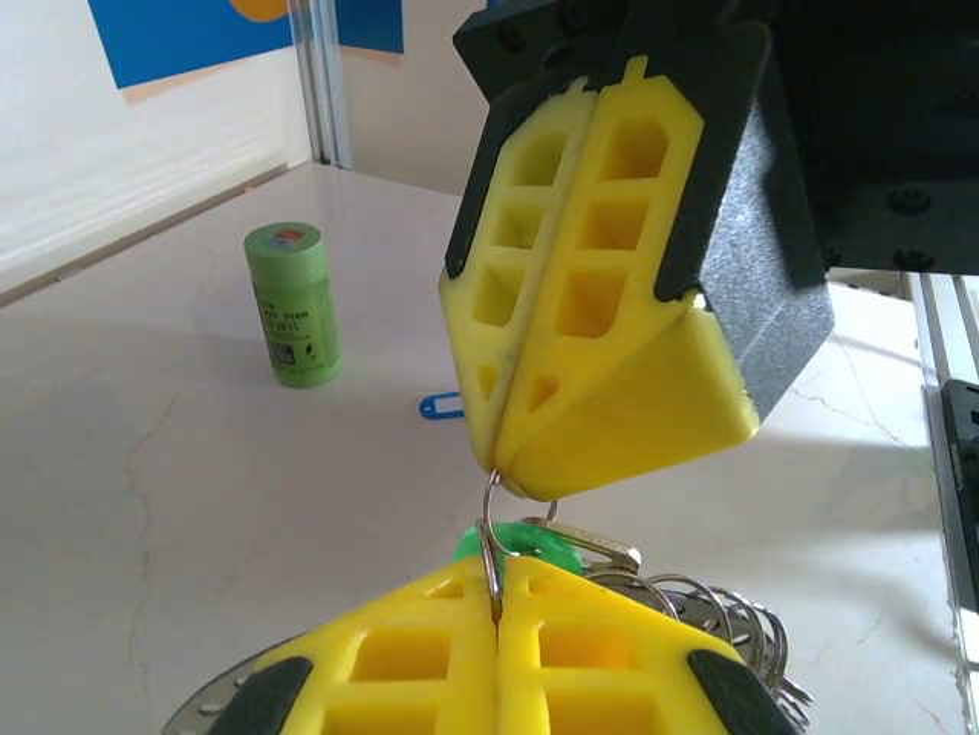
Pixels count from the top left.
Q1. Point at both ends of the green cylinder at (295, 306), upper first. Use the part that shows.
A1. (282, 223) and (309, 386)

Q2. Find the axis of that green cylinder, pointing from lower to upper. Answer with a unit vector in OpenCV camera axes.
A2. x=0.04, y=-0.81, z=-0.58

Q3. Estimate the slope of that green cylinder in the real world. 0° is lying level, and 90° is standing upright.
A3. 87 degrees

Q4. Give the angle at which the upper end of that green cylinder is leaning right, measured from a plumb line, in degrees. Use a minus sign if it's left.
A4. 2

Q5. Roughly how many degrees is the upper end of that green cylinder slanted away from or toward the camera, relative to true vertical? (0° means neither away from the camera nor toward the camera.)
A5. 3 degrees away

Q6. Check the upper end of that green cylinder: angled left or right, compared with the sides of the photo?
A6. left

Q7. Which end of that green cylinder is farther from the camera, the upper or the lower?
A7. lower

